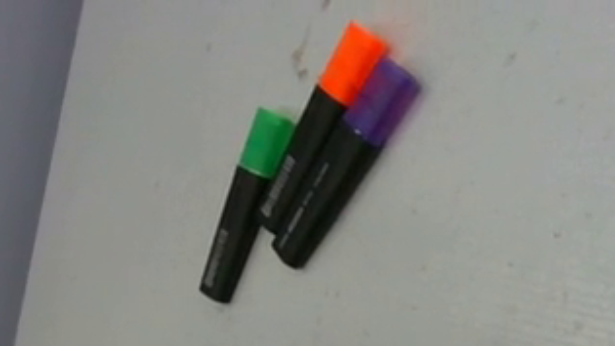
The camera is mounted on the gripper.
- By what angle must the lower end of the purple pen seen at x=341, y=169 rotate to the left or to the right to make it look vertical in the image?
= turn it 31° to the right
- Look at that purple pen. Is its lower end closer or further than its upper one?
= further
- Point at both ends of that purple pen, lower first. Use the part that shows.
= x=285, y=262 and x=402, y=68
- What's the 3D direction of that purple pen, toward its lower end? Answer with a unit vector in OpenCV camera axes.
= (-0.51, 0.83, 0.22)
